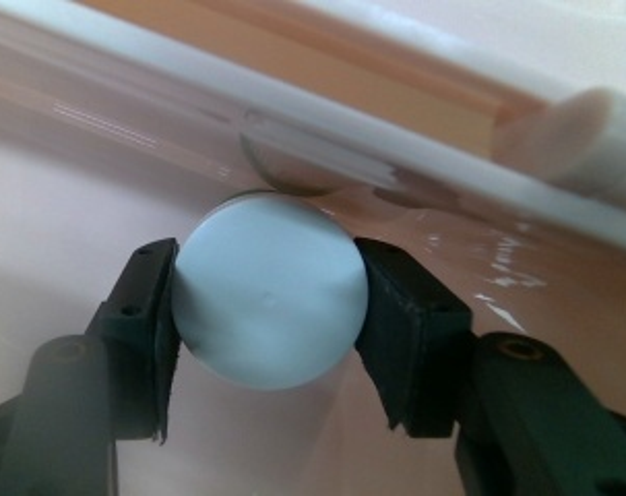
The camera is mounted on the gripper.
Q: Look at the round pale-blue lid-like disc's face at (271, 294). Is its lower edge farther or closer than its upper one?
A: Farther
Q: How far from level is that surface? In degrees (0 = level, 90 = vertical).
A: 1°
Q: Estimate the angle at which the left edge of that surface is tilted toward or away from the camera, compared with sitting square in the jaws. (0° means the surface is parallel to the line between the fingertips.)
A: 2° away from the camera
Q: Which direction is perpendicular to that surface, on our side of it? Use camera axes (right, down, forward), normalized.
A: x=0.16, y=0.11, z=-0.98
